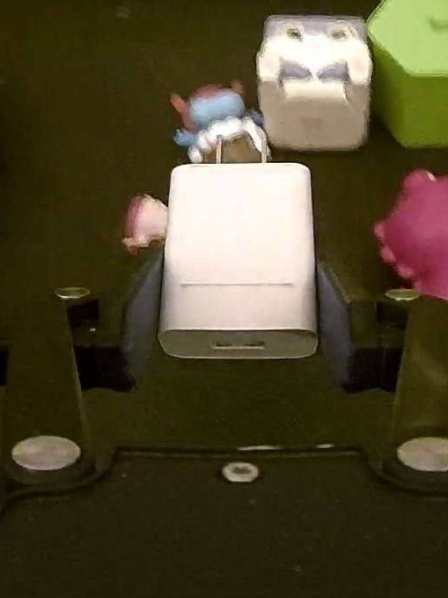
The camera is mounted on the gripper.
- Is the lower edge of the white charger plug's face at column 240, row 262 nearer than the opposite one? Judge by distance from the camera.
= yes
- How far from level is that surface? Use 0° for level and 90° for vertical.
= 3°
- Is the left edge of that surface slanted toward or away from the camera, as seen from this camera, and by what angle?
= away from the camera by 6°
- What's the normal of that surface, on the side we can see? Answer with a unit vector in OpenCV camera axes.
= (-0.11, -0.42, -0.90)
